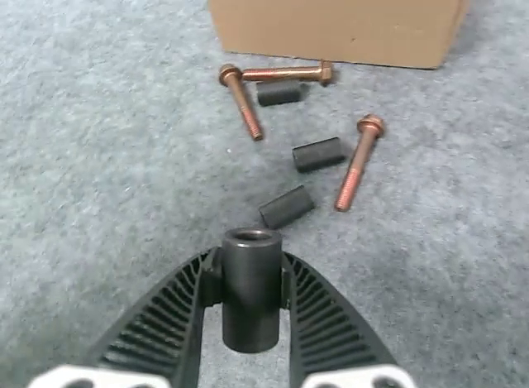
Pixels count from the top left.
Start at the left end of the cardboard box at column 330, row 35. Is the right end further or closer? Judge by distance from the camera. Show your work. Ends: right column 460, row 43; left column 209, row 28
Axis, left to right (right, down, forward): (0.93, 0.19, -0.33)
Result: Closer.
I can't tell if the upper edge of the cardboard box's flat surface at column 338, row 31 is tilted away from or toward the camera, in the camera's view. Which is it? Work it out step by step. Normal (right, down, forward): (-0.31, 0.87, -0.37)
Result: Toward.
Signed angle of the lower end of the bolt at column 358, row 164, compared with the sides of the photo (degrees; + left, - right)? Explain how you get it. Ends: lower column 340, row 211; upper column 376, row 115
Result: 21
